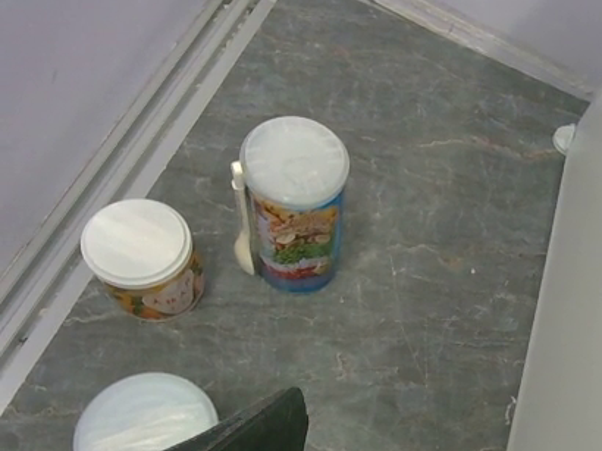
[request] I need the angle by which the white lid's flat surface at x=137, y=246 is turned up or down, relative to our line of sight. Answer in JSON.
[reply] {"direction": "up", "degrees": 28}
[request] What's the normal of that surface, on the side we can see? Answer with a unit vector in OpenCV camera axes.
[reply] x=0.00, y=-0.49, z=-0.87
